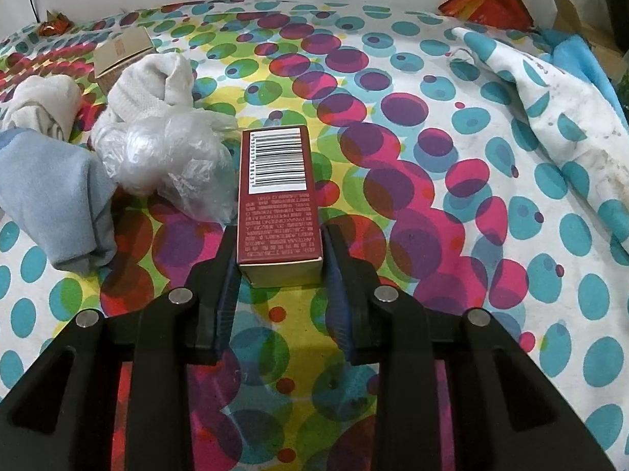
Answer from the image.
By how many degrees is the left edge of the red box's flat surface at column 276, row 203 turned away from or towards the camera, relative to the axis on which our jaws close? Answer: Away by 5°
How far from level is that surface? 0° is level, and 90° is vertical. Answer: 3°
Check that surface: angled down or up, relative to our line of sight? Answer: Up
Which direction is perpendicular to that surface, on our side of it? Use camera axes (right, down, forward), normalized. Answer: x=0.00, y=-0.41, z=-0.91
